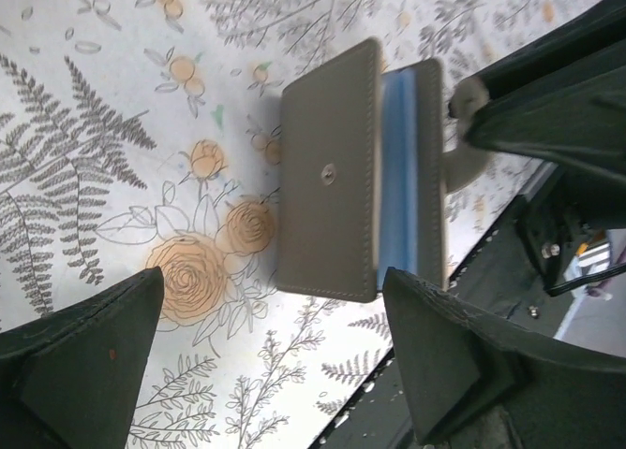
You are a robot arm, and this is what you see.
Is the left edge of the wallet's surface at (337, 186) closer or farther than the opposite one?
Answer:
farther
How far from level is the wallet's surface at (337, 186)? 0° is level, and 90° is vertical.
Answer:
87 degrees
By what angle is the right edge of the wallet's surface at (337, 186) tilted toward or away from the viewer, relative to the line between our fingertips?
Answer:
toward the viewer by 56 degrees
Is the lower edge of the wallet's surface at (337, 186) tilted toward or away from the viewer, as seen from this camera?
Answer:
toward the viewer
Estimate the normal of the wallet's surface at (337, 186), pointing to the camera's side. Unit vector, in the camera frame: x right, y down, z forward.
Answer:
x=-0.78, y=-0.07, z=-0.62
